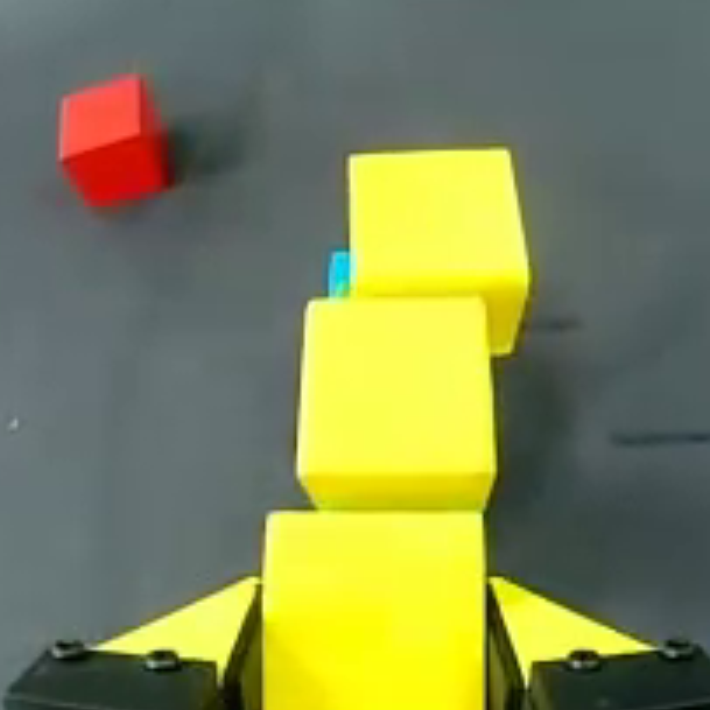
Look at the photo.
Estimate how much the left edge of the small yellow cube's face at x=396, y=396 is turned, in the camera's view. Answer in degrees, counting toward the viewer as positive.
-2
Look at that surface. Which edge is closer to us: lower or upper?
The lower edge.
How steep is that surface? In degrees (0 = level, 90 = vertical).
1°.
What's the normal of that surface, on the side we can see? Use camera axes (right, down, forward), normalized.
(-0.08, -0.43, -0.90)
